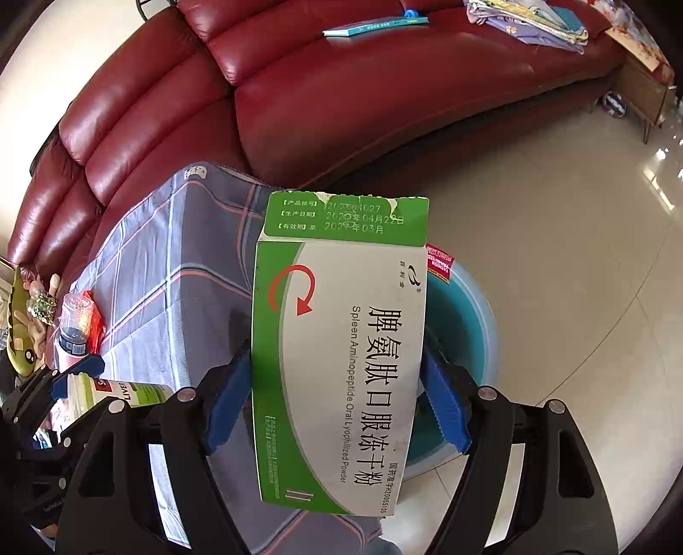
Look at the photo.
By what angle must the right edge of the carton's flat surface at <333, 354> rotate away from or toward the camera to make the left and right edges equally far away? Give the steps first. Normal (right, down, forward): [-0.06, -0.10, -0.99]
Result: Turn it away from the camera by 5 deg.
